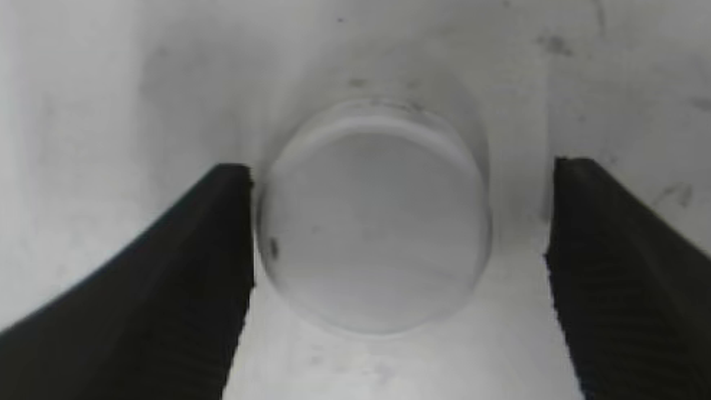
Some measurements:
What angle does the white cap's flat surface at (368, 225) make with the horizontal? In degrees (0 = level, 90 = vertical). 1°
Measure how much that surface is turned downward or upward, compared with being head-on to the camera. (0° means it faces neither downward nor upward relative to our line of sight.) downward by 25°
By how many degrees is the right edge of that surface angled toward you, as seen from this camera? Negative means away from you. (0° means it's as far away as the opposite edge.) 6
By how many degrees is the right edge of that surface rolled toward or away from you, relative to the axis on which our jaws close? toward me by 4°
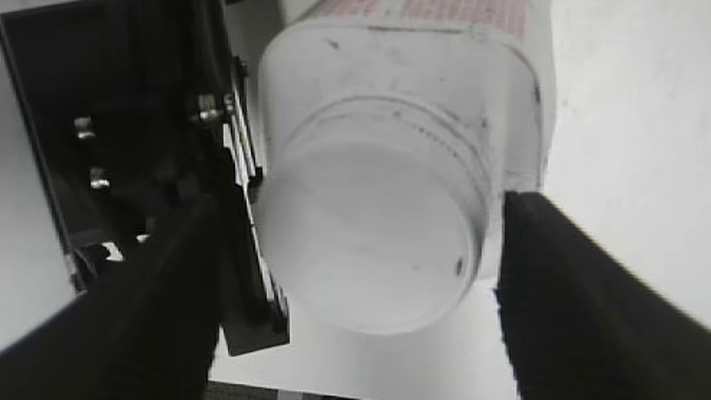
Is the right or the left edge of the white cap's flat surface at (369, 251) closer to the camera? the right edge
